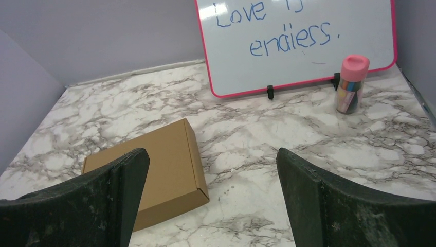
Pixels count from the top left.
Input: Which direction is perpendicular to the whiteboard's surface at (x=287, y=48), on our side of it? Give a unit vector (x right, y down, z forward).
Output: x=-0.26, y=0.18, z=-0.95
